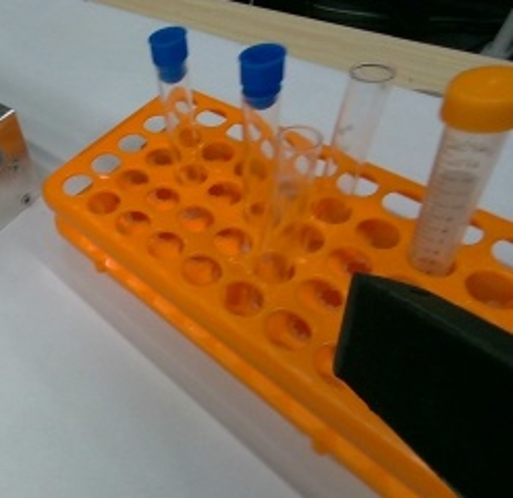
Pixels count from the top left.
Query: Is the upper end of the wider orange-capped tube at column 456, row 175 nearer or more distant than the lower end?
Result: nearer
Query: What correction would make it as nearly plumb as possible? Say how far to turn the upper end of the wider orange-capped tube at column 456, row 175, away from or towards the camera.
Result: turn it 4° away from the camera
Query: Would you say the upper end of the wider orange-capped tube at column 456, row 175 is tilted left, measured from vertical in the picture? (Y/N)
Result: N
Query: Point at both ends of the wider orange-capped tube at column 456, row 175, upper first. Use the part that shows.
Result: column 487, row 65 and column 430, row 274
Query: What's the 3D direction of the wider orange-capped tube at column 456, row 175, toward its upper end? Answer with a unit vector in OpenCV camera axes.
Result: [-0.10, -0.64, -0.76]
